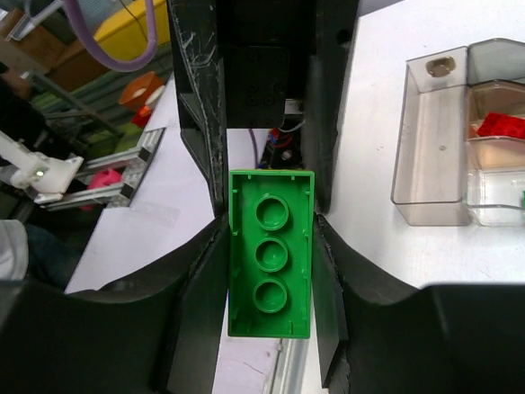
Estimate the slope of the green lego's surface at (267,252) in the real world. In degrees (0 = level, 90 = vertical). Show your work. Normal (right, down, forward): (-0.09, 0.01, -1.00)
Up: (-0.57, -0.47, -0.67)
Result: 44 deg.
